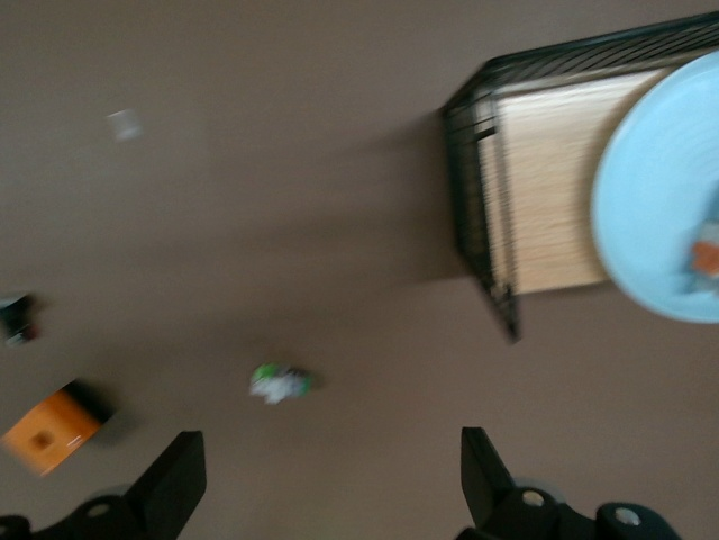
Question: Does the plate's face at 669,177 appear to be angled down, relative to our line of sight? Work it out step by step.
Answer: Normal (right, down, forward): [-0.02, 0.30, -0.95]
Result: Yes

